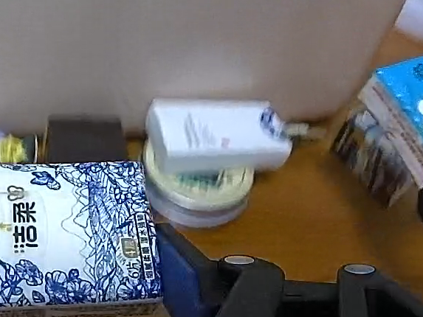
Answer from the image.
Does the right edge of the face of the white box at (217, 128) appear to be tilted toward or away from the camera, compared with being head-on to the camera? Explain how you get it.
Normal (right, down, forward): x=0.29, y=-0.64, z=-0.71
Result: away from the camera
